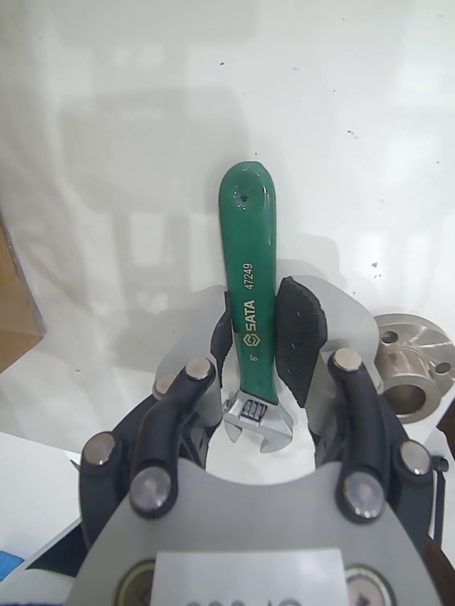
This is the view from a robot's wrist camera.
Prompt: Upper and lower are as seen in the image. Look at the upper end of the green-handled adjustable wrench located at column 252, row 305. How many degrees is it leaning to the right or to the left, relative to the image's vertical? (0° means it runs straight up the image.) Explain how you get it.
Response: Ends: upper column 246, row 162; lower column 258, row 452
Result: 2 degrees left.

